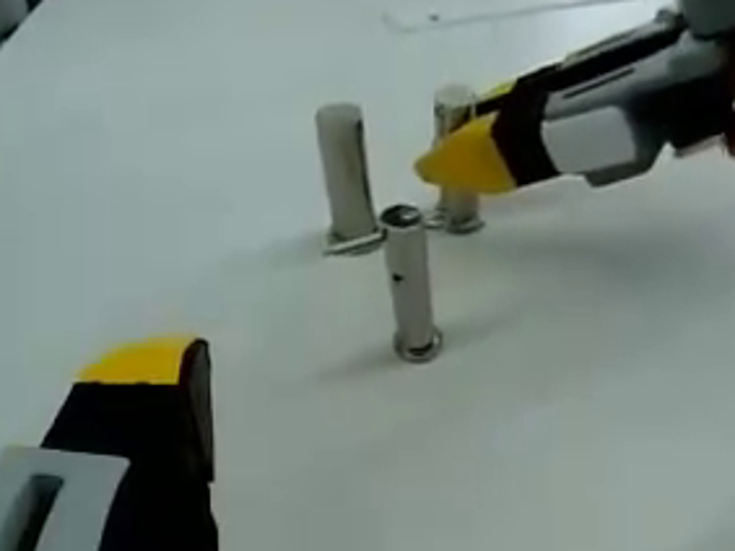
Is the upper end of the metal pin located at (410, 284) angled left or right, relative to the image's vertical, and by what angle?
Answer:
left by 6 degrees
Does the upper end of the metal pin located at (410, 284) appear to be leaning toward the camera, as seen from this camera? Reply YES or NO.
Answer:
YES
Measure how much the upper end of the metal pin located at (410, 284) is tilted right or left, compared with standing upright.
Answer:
0 degrees
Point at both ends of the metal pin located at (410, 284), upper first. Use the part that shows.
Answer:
(402, 205) and (419, 362)
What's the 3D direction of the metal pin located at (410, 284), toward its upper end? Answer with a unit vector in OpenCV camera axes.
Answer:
(-0.11, -0.70, -0.70)
